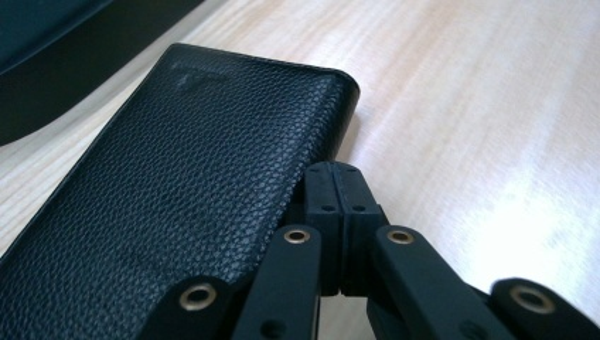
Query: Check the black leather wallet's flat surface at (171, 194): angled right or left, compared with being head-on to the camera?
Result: Left.
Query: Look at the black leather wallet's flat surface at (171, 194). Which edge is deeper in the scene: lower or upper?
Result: The upper edge.
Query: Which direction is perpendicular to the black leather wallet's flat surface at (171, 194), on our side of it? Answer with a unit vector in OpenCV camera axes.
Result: [-0.14, -0.44, -0.89]
